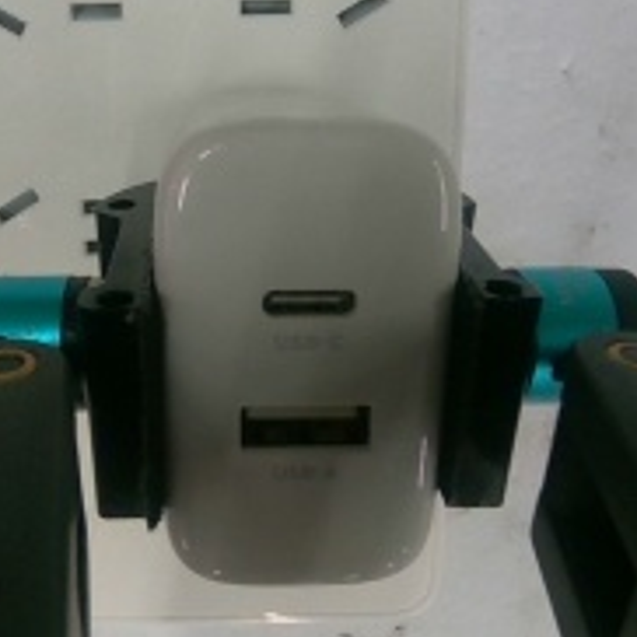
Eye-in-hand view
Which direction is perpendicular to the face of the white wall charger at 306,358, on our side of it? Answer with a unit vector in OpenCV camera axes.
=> [0.12, 0.27, -0.96]
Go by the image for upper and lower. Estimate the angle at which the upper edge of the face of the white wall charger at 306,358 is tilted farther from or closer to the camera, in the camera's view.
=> closer to the camera by 19 degrees
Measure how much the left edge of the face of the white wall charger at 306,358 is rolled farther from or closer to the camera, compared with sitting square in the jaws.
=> farther from the camera by 1 degree
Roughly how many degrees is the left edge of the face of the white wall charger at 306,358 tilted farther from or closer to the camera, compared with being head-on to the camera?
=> closer to the camera by 6 degrees
